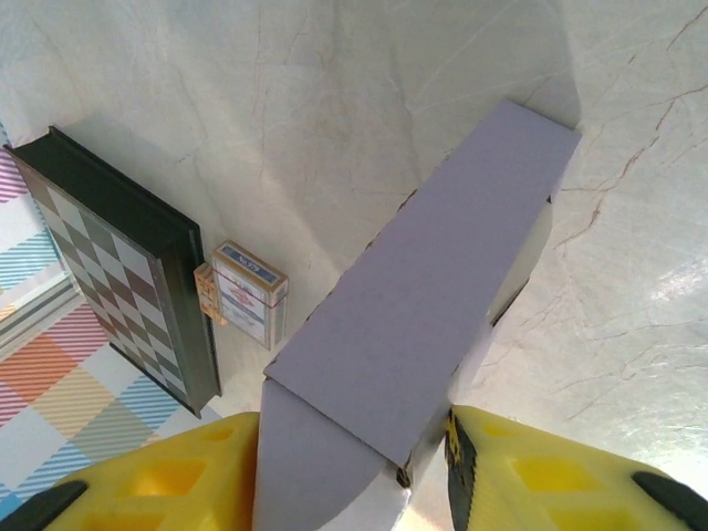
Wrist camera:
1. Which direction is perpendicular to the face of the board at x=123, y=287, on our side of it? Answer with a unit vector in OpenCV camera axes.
(-0.53, 0.59, -0.60)
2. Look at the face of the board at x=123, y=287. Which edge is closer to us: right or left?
right
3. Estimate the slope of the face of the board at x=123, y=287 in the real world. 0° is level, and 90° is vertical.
0°
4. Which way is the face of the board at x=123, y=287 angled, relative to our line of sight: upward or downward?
down
